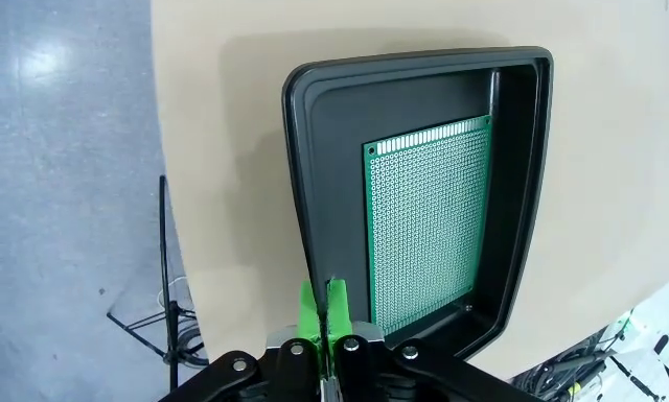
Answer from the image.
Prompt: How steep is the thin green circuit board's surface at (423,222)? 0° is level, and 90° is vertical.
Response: 10 deg

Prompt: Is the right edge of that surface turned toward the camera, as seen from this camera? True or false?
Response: False

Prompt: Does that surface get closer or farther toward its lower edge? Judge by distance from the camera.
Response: Farther

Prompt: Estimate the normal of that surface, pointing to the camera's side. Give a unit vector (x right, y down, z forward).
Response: [0.45, 0.38, -0.81]

